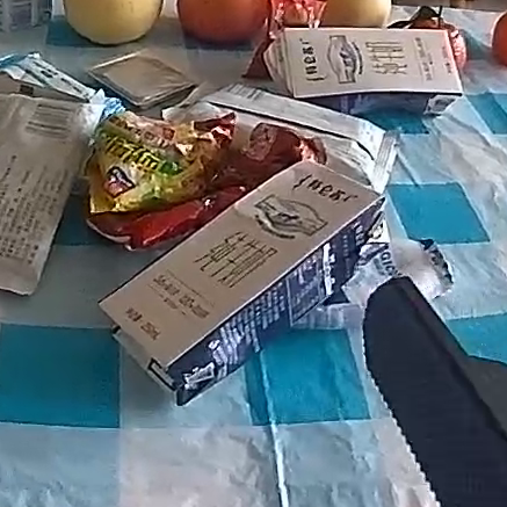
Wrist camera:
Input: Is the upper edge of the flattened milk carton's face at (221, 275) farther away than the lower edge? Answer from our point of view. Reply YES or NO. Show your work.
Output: Normal (right, down, forward): [-0.19, -0.73, -0.66]
Result: YES
